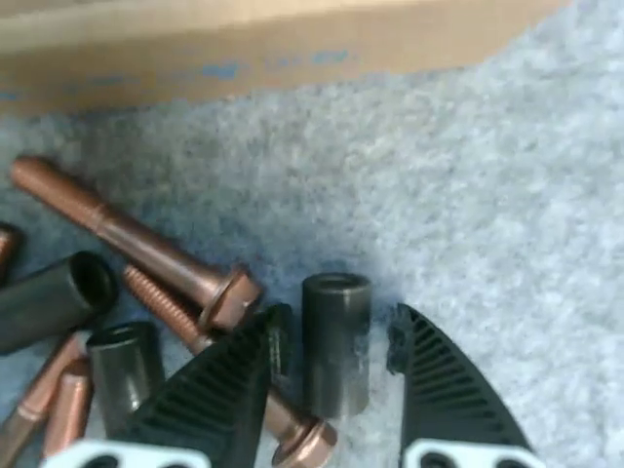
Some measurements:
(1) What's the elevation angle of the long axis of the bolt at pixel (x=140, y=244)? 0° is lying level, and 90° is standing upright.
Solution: 5 degrees
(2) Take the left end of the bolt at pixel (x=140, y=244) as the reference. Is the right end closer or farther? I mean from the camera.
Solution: closer
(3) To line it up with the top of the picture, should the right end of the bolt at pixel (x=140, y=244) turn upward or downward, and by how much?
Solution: turn it 33 degrees upward
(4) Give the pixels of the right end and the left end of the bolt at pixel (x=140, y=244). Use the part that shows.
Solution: (x=247, y=313) and (x=14, y=161)
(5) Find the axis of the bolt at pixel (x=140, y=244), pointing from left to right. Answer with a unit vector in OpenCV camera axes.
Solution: x=0.84, y=0.53, z=-0.09
